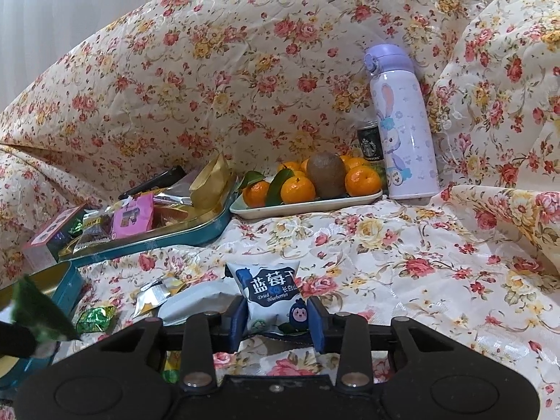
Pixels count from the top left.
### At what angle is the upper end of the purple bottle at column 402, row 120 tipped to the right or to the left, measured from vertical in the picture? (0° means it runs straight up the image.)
left by 12 degrees

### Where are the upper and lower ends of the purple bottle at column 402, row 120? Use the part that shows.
column 382, row 43 and column 414, row 199

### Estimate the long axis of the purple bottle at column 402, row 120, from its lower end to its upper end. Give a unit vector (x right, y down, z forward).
[-0.14, -0.99, -0.05]

